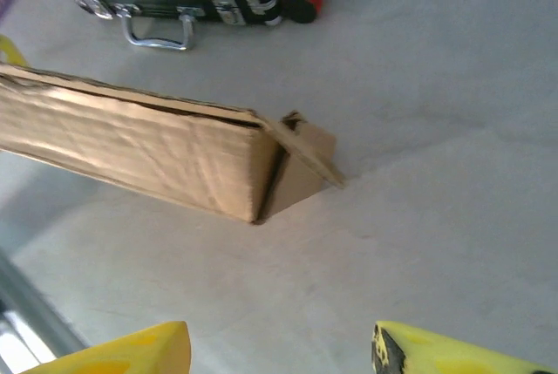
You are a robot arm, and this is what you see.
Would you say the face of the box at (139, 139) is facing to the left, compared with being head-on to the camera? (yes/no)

yes

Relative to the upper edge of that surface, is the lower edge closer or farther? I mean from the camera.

farther

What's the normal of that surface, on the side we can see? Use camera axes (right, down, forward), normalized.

(-0.41, 0.45, -0.79)

